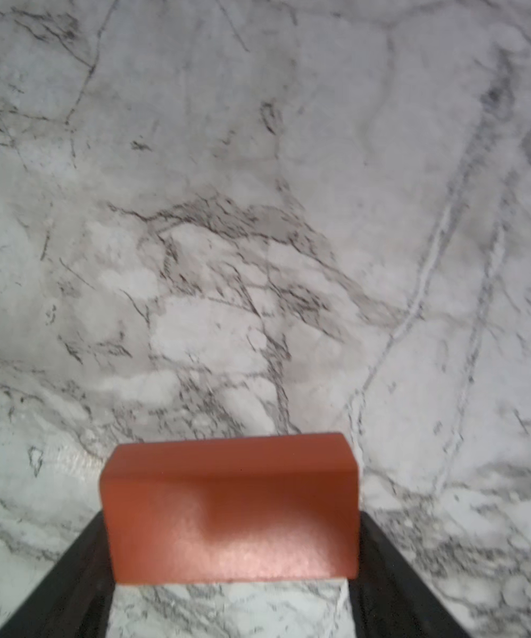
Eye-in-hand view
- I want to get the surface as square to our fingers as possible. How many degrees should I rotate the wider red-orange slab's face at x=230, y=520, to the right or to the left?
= turn it to the right by 3 degrees
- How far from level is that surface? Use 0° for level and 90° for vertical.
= 4 degrees
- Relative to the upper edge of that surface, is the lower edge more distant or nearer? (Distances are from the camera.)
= more distant
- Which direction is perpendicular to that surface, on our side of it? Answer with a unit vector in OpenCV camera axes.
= (0.06, 0.19, -0.98)
